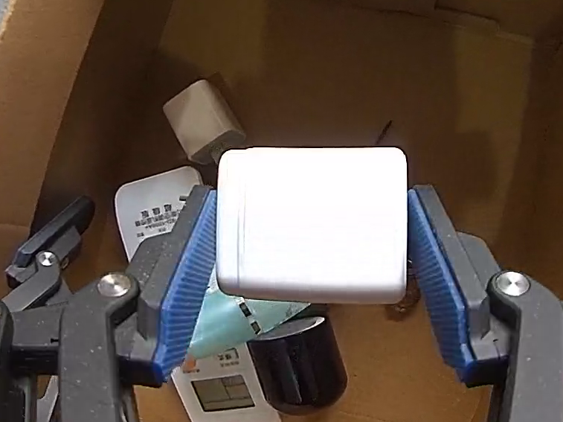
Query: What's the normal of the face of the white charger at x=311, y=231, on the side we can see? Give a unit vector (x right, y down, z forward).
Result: (-0.22, -0.11, -0.97)
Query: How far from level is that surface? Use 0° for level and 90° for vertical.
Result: 8 degrees.
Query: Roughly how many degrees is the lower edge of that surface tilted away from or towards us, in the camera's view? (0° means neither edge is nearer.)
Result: Towards by 3 degrees.
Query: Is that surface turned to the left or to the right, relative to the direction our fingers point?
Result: Left.
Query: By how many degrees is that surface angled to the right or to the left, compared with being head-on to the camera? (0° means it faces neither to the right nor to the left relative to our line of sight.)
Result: Left by 9 degrees.
